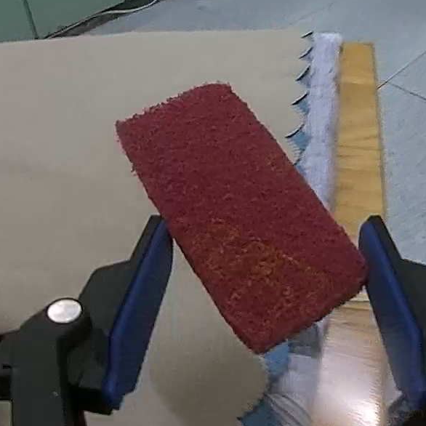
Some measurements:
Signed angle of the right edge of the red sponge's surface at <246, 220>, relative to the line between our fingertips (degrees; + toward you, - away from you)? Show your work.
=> Normal (right, down, forward): x=-0.12, y=-0.45, z=-0.88
Line between the fingertips: x=0.99, y=0.02, z=-0.12
Result: 1
